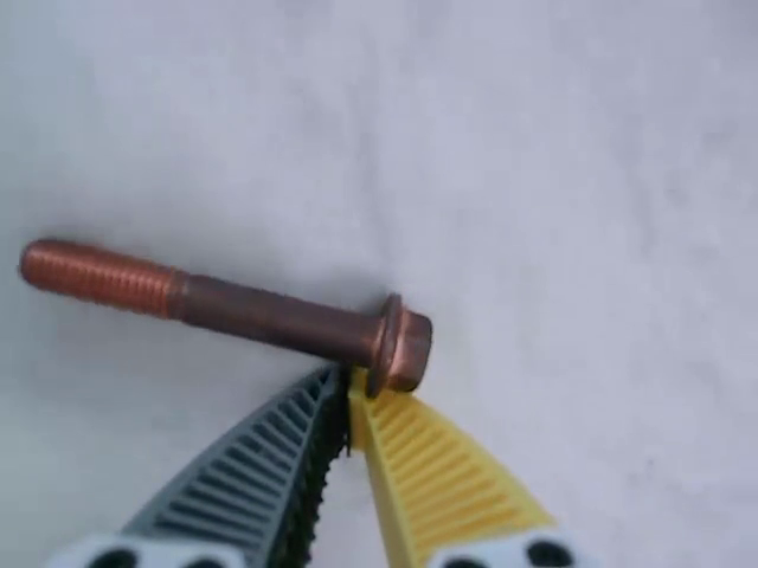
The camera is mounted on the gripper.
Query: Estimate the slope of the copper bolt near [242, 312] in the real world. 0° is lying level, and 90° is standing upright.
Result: 3°.
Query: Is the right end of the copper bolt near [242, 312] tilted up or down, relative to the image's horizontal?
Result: Down.
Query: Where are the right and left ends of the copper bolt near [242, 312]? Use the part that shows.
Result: [429, 357] and [20, 258]
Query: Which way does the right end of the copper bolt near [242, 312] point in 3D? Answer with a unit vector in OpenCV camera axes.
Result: x=0.97, y=0.24, z=0.07
